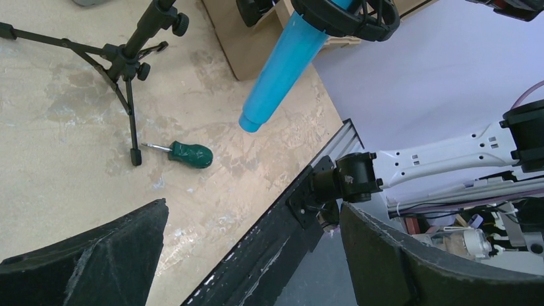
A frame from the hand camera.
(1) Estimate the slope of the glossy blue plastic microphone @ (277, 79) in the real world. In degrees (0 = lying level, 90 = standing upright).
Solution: 69°.
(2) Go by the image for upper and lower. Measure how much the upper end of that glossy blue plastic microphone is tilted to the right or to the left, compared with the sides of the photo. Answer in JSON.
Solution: {"direction": "right", "degrees": 32}
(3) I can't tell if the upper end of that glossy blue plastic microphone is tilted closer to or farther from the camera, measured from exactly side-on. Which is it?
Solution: Closer.
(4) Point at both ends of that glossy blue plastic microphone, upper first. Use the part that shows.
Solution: (312, 23) and (245, 130)
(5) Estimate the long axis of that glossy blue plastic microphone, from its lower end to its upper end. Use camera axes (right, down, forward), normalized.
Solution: [0.44, -0.53, -0.72]
